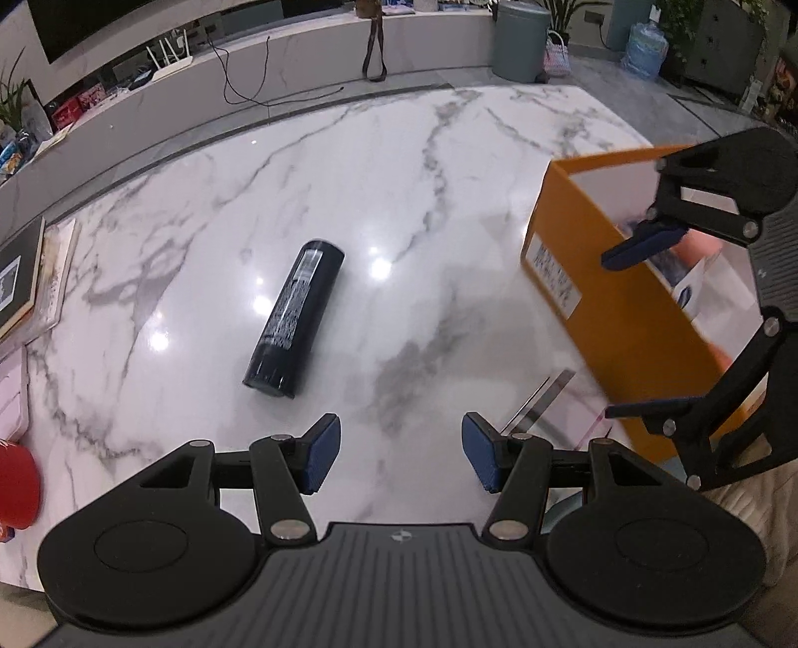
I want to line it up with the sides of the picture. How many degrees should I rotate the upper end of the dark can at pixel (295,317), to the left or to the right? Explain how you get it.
Ends: upper (326,241); lower (268,394)
Result: Turn it to the left by 21°
